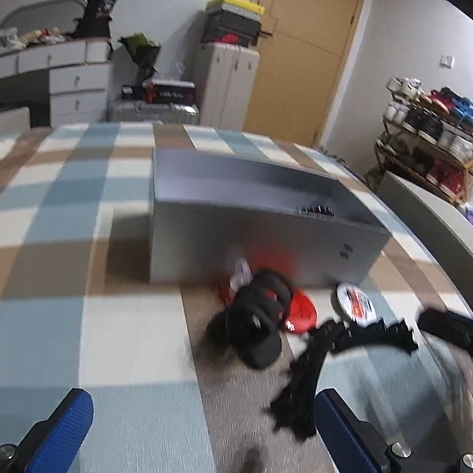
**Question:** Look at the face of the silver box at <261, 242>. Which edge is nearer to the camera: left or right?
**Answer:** left

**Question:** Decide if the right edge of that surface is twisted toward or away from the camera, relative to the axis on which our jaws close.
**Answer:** away

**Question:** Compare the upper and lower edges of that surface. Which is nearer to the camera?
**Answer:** upper

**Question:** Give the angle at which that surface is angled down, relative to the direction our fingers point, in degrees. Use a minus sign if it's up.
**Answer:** 36

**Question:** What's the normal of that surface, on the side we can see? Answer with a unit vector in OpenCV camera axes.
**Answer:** [0.24, 0.58, -0.78]

